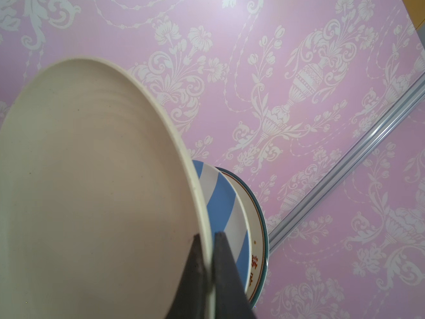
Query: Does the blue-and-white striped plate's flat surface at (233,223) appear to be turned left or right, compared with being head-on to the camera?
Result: Left
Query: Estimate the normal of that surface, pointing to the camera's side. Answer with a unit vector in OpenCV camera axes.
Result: [-0.65, -0.20, -0.73]
